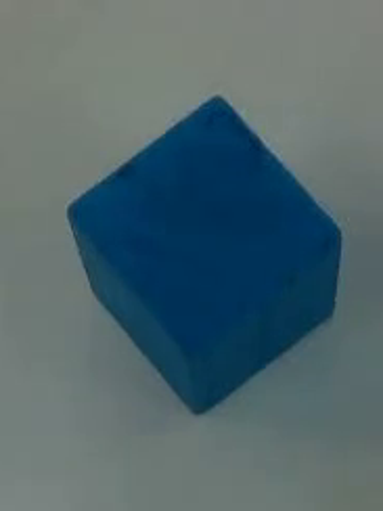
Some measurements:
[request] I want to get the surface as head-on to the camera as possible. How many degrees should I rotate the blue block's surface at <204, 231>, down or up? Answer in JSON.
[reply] {"turn": "down", "degrees": 26}
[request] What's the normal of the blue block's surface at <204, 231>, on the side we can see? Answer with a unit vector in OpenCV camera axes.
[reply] (-0.06, -0.42, -0.91)
